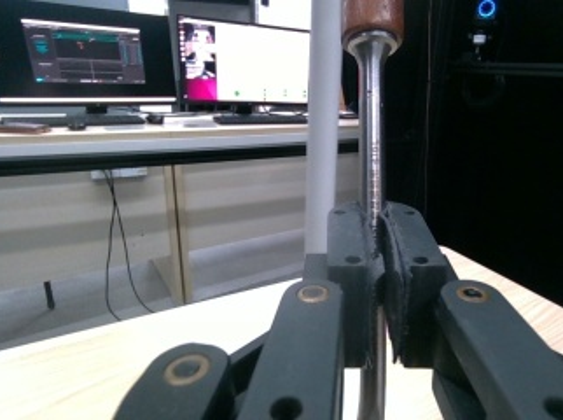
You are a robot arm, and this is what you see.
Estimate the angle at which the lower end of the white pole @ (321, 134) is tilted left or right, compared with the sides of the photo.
2° left
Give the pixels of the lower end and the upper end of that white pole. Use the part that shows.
(317, 253) and (326, 0)
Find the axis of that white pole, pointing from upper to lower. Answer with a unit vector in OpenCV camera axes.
[-0.01, 0.96, 0.27]
